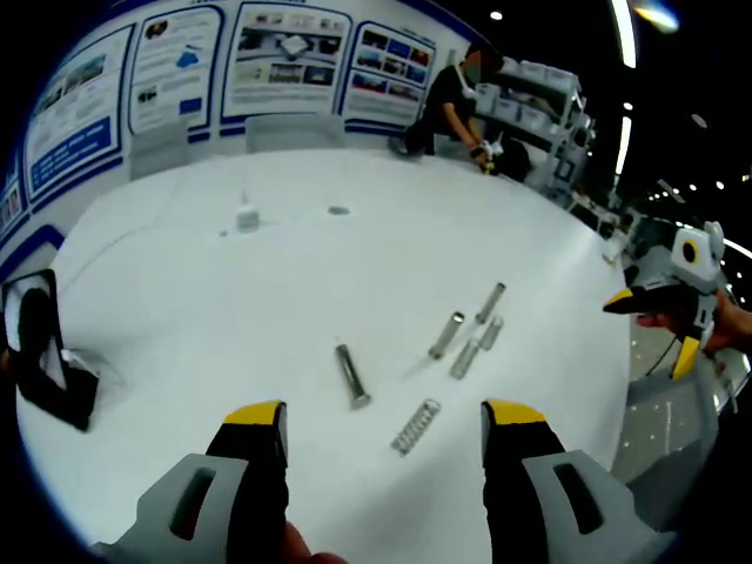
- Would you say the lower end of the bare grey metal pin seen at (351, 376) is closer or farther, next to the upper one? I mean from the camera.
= closer
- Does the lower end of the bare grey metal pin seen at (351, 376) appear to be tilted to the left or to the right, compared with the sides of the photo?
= right
